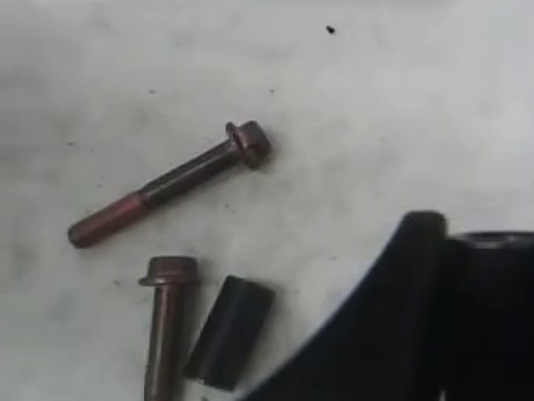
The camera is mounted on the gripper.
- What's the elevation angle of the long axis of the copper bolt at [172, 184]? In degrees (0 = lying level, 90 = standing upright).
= 5 degrees
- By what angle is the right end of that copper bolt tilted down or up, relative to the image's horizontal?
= 30 degrees up
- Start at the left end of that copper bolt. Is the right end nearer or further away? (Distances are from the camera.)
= Nearer
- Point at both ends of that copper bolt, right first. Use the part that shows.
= [264, 132] and [71, 243]
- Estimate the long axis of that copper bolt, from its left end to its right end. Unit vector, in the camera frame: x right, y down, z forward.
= [0.84, -0.50, -0.19]
